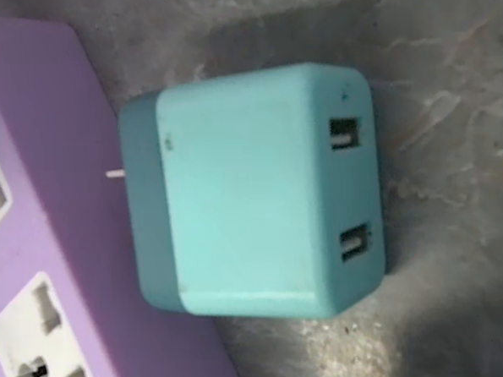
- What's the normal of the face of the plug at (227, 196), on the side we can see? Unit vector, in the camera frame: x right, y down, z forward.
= (-0.57, 0.10, -0.82)
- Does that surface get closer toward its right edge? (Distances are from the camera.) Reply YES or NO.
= YES
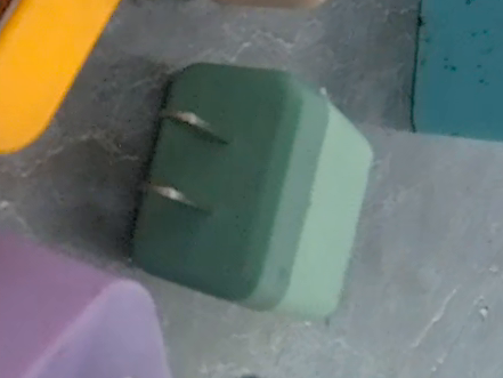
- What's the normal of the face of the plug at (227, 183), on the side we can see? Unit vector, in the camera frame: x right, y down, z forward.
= (-0.34, -0.16, -0.92)
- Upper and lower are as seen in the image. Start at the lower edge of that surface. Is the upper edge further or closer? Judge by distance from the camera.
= Further
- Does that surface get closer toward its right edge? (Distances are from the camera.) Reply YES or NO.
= YES
